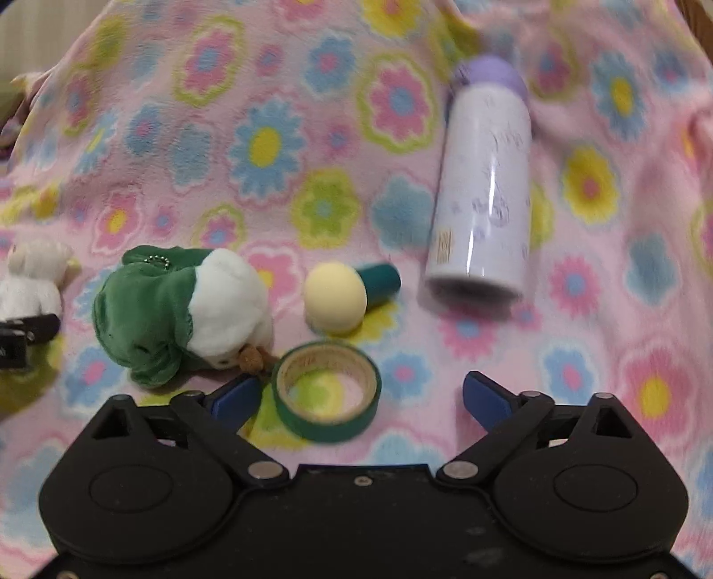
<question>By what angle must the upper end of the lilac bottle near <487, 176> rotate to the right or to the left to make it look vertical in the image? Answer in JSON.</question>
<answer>{"turn": "left", "degrees": 5}</answer>
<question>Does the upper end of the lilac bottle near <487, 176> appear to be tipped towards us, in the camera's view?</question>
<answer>no</answer>
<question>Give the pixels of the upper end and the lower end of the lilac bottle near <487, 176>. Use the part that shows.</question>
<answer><491, 55> and <472, 298></answer>
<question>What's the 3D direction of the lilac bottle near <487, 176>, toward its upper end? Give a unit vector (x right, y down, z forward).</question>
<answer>x=0.23, y=-0.96, z=0.17</answer>
